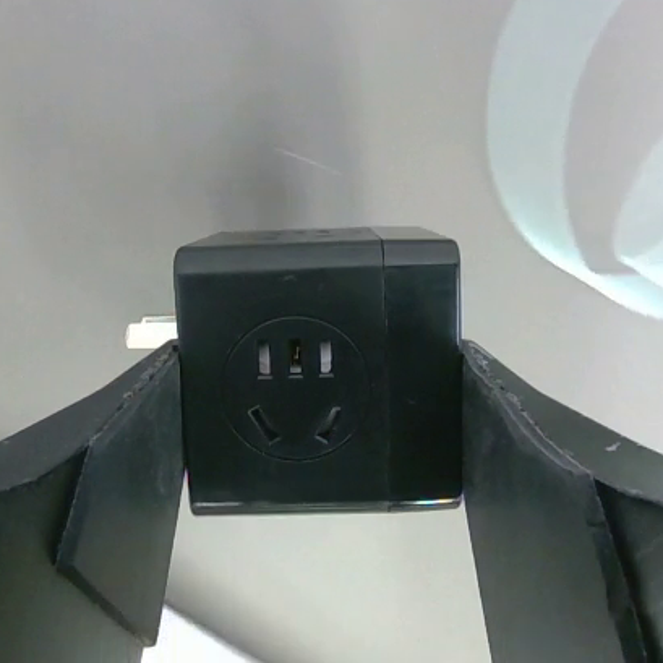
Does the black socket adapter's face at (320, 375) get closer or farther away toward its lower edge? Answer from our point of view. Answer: Farther away.
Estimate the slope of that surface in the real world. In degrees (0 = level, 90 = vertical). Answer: 16°.
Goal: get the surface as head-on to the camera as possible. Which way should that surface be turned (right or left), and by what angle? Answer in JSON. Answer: {"turn": "left", "degrees": 1}
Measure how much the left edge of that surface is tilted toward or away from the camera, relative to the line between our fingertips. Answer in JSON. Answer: {"direction": "toward", "degrees": 2}
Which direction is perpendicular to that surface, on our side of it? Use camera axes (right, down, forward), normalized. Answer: (0.03, 0.17, -0.99)
